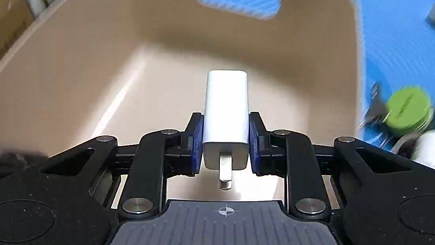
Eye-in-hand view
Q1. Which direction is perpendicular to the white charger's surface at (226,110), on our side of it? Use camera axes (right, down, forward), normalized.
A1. [-0.01, -0.61, -0.79]

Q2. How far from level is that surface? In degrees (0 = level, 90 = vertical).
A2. 10 deg

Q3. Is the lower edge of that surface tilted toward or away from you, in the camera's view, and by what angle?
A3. toward by 40 deg

